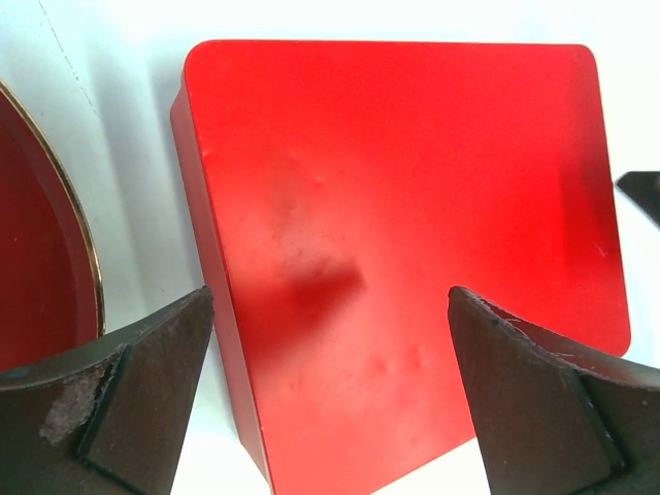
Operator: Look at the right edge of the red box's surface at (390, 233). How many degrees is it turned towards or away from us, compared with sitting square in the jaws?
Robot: away by 27°
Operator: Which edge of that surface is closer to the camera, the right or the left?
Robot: left
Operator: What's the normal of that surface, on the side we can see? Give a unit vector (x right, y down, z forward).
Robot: x=0.44, y=0.00, z=-0.90
